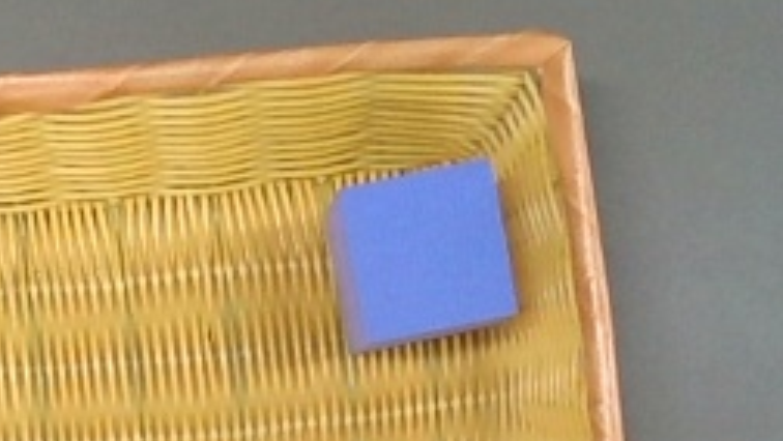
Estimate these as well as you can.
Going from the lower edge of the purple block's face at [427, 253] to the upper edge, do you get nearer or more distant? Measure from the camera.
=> More distant.
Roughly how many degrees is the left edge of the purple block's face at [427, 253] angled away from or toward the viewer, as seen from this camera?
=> Toward by 7°.
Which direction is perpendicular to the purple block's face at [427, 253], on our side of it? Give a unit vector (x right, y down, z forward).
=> [0.10, -0.19, -0.98]
